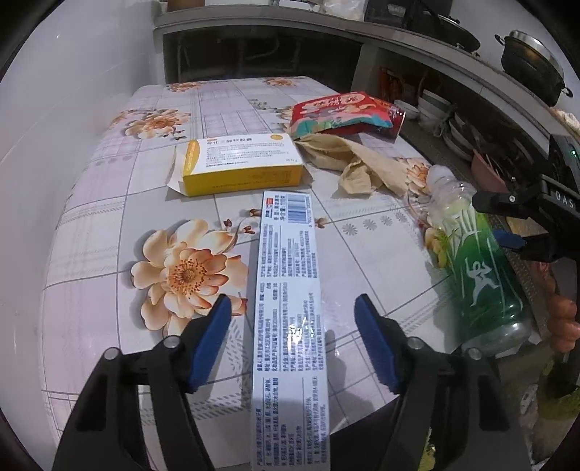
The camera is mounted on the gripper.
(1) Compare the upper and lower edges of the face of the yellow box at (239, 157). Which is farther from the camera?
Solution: the upper edge
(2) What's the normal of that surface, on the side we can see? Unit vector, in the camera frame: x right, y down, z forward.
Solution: [0.13, -0.58, -0.80]
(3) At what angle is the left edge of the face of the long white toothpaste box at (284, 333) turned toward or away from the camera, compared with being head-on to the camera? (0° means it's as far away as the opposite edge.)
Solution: toward the camera by 6°
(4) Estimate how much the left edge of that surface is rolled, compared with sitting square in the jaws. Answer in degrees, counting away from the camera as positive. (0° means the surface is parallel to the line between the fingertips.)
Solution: -7
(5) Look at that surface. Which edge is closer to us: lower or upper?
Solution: the lower edge
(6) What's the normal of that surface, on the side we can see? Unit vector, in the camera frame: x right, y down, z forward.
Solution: [0.13, -0.61, -0.78]
